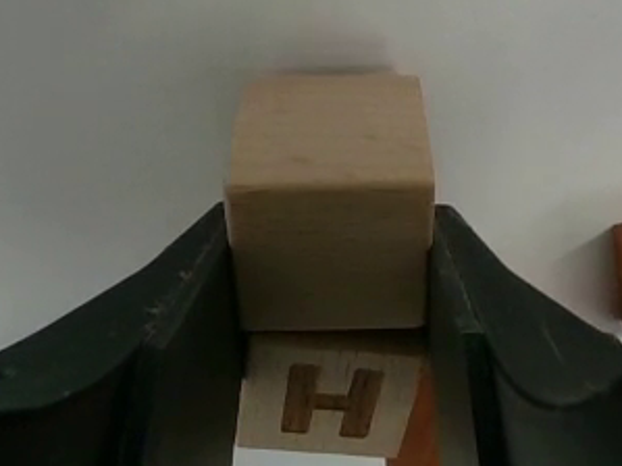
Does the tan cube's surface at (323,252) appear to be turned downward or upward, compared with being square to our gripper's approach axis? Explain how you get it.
Normal (right, down, forward): (-0.06, 0.60, -0.79)
Fingers: (0.04, -0.85, 0.53)
Result: upward
